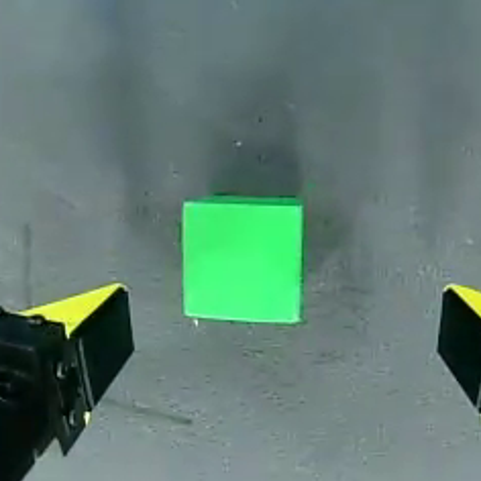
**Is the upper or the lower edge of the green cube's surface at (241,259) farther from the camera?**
Lower.

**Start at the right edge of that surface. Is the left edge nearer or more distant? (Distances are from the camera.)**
More distant.

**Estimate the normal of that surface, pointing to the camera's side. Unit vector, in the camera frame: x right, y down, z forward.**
x=-0.15, y=0.16, z=-0.98

